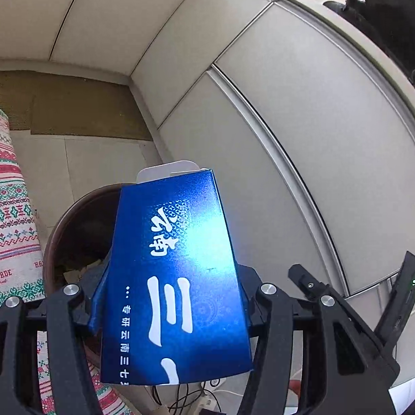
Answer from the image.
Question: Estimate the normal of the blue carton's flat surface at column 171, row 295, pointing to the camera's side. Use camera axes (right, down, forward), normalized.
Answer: x=-0.04, y=-0.66, z=-0.75

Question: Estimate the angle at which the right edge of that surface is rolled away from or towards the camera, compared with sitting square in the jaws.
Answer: 10 deg towards the camera.

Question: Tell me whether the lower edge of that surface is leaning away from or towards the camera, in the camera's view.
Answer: Towards the camera.

